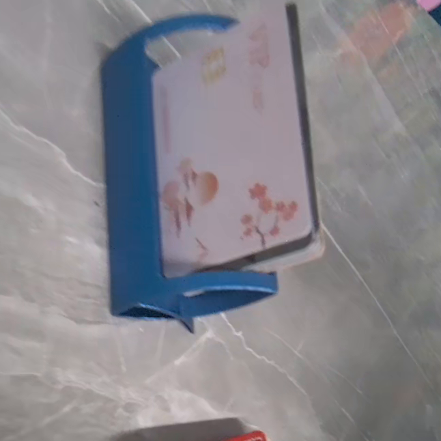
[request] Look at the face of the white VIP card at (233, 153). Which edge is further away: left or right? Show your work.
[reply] Normal (right, down, forward): x=-0.30, y=-0.42, z=-0.85
Result: Left
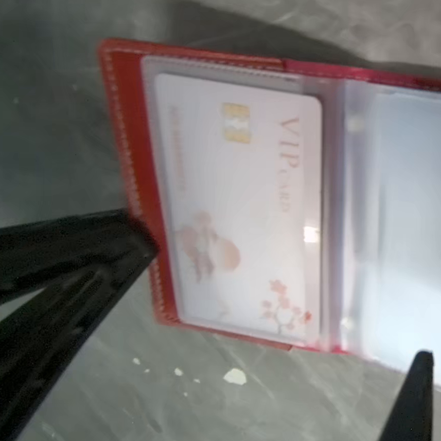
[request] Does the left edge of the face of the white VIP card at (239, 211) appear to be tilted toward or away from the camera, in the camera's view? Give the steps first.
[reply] Normal (right, down, forward): x=-0.62, y=0.38, z=-0.69
Result: Away
